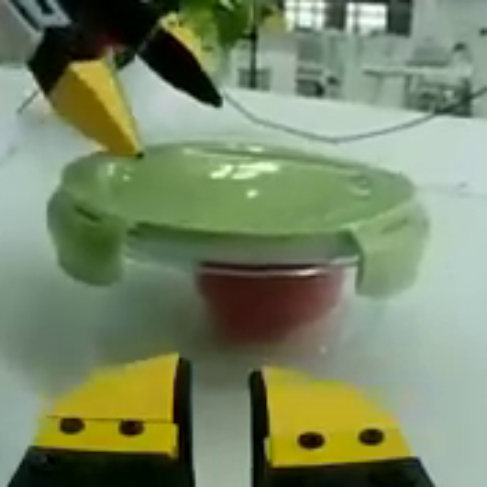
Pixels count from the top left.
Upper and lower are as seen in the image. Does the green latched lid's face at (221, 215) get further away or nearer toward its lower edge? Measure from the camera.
nearer
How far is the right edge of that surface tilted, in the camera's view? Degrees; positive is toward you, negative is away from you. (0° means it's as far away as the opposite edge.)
-6
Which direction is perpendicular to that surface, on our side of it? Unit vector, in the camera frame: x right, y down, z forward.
[0.04, -0.93, -0.38]
